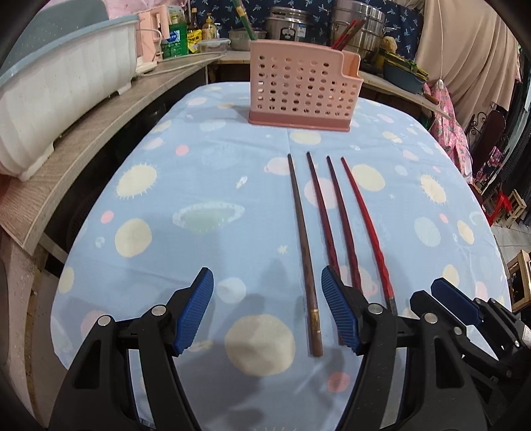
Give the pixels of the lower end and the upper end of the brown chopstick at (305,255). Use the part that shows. (316,357) and (288,154)
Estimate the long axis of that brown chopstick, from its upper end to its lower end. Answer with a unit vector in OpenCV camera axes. (0.03, 0.80, -0.60)
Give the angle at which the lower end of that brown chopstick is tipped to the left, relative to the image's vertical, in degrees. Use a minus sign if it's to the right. -8
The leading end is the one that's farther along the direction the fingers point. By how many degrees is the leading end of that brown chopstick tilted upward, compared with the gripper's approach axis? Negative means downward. 38
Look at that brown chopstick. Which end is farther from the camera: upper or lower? Upper.
